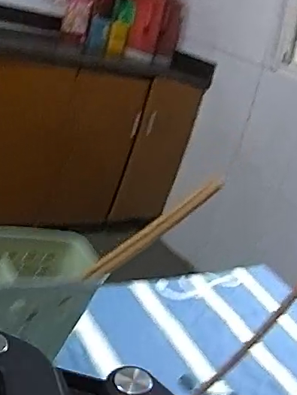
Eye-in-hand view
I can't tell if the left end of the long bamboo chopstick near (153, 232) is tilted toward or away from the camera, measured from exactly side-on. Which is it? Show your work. Ends: left (82, 281); right (221, 179)
Axis, right to left (right, down, forward): (-0.74, 0.56, 0.37)
Result: away from the camera
